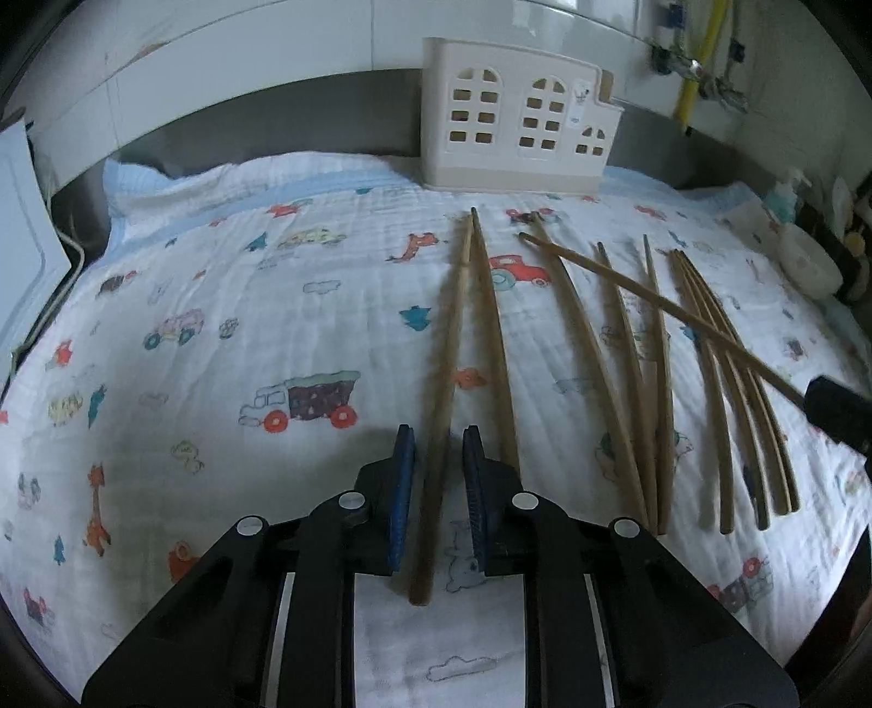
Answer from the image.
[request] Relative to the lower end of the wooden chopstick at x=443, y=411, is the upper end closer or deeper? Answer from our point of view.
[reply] deeper
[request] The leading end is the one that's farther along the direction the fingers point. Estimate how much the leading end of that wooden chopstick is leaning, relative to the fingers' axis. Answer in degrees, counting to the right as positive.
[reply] 9
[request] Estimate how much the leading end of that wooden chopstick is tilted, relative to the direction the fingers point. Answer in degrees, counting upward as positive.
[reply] 36
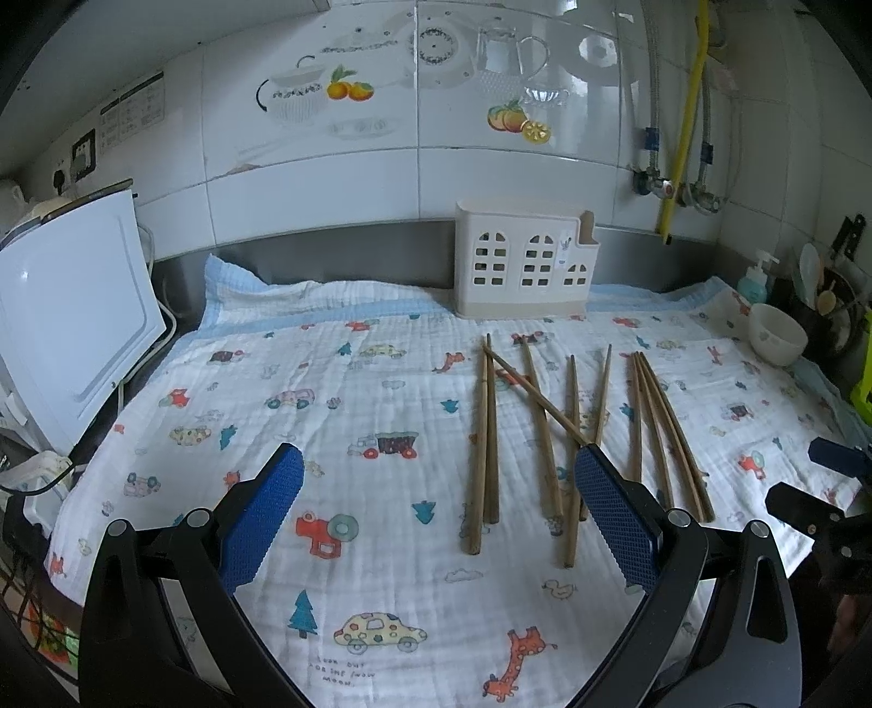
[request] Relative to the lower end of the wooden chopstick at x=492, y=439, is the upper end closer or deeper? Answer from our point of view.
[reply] deeper
